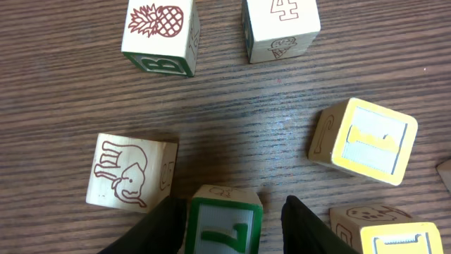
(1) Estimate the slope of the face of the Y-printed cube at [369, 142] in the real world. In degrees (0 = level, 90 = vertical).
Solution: 1°
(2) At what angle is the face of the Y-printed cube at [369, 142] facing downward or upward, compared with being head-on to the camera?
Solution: Upward by 2°
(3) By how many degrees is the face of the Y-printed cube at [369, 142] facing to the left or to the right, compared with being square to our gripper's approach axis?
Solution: To the left by 4°
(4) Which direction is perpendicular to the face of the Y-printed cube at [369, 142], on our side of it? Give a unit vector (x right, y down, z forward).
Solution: x=-0.06, y=-0.09, z=-0.99
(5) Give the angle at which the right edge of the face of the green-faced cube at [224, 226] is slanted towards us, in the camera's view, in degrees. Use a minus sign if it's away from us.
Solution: 5
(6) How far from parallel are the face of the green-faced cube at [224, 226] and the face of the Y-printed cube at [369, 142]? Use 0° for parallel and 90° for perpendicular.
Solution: 2°
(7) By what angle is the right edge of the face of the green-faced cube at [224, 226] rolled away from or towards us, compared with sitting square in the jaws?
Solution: Towards us by 5°
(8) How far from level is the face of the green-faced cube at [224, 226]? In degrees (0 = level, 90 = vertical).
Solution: 3°
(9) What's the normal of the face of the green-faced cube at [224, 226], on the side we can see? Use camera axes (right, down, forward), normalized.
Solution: x=-0.08, y=-0.07, z=-0.99
